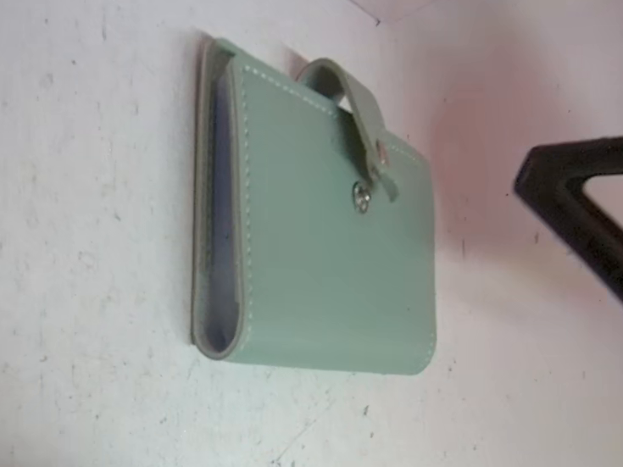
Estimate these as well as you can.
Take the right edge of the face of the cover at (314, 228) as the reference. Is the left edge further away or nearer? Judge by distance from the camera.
nearer
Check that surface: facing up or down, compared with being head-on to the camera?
up
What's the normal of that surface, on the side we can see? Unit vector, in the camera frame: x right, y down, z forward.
[0.82, -0.18, -0.54]
